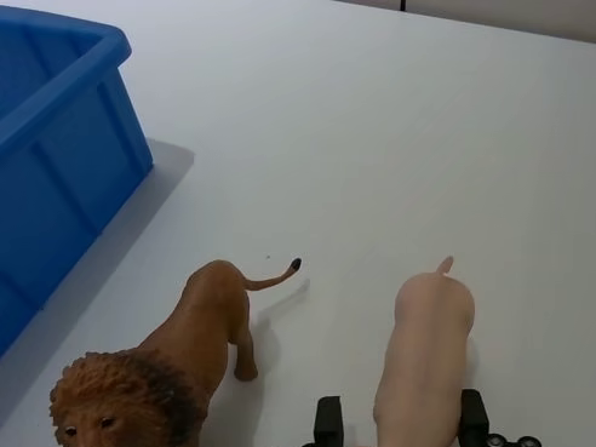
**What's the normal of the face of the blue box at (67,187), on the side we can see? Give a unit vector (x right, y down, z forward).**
x=0.95, y=0.20, z=-0.23

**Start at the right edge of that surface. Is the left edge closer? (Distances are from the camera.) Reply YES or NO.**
YES

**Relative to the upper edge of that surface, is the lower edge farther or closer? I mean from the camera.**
Farther

